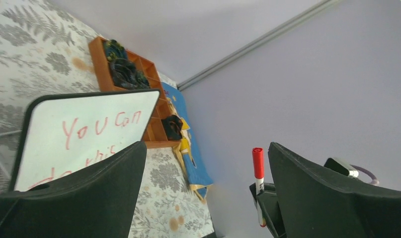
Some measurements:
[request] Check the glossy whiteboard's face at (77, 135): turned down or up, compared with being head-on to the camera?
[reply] down
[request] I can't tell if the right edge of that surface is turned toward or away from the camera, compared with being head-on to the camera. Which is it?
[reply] away
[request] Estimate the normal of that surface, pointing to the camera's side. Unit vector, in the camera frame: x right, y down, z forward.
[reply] [0.85, 0.49, -0.21]
